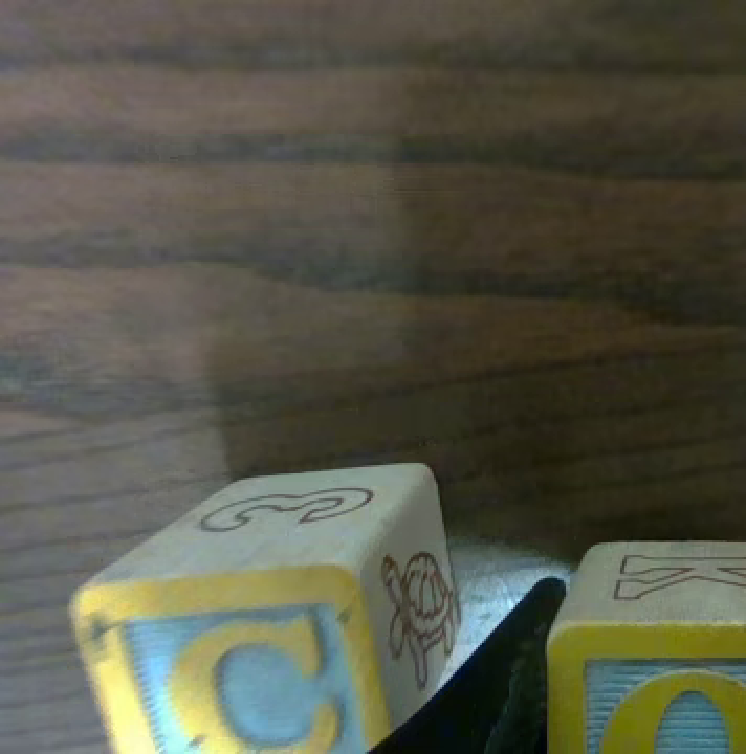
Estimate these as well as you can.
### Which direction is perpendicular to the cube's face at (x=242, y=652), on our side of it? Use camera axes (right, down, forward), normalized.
x=-0.34, y=0.17, z=-0.92

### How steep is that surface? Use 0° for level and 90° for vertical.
3 degrees

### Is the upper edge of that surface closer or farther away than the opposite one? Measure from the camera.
Closer

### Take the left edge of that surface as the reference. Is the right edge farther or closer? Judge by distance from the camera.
Closer

